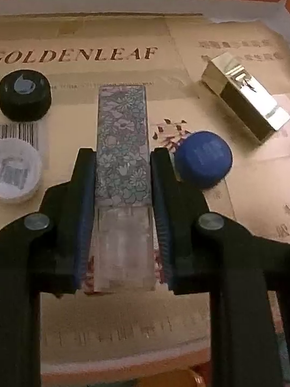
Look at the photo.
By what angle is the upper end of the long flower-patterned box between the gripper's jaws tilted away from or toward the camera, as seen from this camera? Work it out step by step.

Ends: upper [124, 84]; lower [121, 292]
Axis, lower to upper (right, down, forward): [-0.02, -0.96, 0.26]
Result: 18° away

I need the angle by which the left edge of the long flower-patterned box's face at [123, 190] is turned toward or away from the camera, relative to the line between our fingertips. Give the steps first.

Normal (right, down, forward): [0.13, -0.27, -0.96]
Line between the fingertips: [1.00, -0.01, 0.08]
Result: 3° toward

